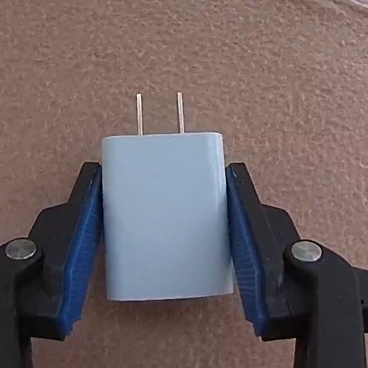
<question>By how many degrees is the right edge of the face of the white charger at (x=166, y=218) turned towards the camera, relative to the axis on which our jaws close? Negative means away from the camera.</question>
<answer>0</answer>
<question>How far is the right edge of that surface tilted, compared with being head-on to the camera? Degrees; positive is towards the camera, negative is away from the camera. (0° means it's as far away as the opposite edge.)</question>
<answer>-1</answer>
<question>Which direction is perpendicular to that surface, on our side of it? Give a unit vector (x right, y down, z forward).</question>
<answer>[0.06, -0.10, -0.99]</answer>
